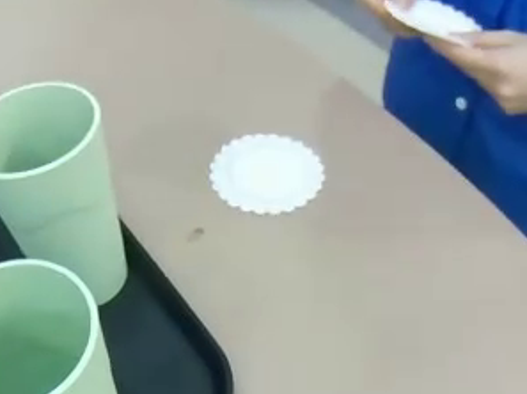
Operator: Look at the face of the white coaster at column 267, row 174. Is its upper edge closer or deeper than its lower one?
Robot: Deeper
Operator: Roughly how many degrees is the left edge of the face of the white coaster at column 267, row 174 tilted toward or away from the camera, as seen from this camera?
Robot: Toward by 1°
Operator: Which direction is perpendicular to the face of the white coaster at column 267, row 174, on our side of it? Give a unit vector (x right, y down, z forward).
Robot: (0.01, -0.68, -0.73)
